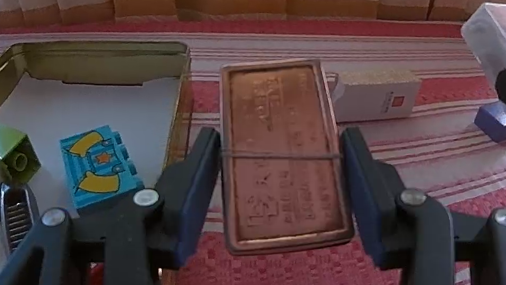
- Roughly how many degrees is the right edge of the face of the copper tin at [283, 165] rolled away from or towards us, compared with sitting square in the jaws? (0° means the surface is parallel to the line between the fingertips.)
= Towards us by 1°
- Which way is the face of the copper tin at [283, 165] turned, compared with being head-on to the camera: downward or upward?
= Upward
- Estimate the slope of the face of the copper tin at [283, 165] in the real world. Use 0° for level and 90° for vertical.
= 24°
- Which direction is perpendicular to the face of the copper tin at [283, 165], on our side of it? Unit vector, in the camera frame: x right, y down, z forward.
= x=-0.07, y=-0.39, z=-0.92
